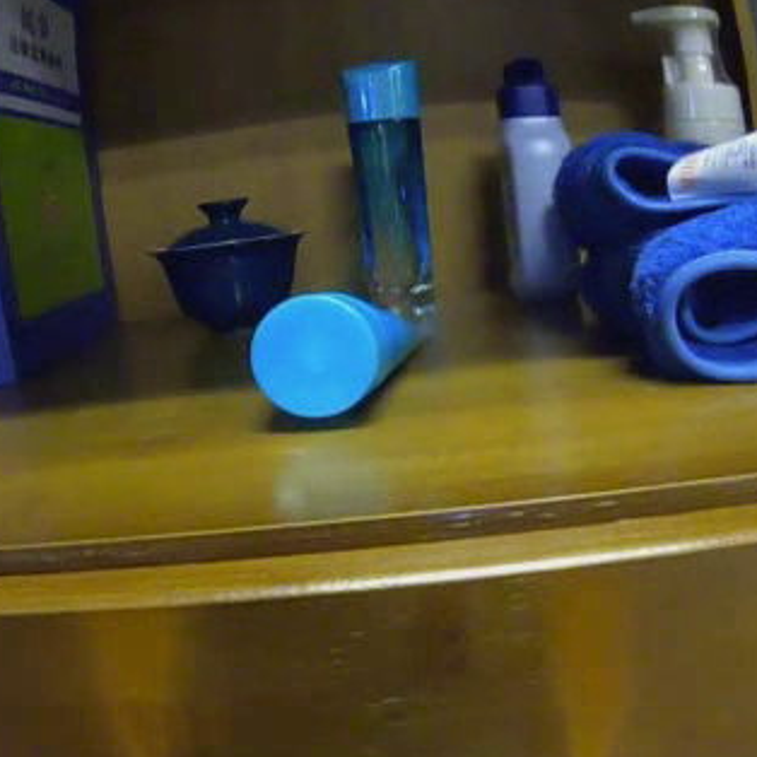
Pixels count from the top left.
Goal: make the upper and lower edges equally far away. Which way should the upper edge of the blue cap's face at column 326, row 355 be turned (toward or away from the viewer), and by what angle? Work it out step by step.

Normal (right, down, forward): (-0.05, 0.04, -1.00)
Result: turn it away from the viewer by 1°

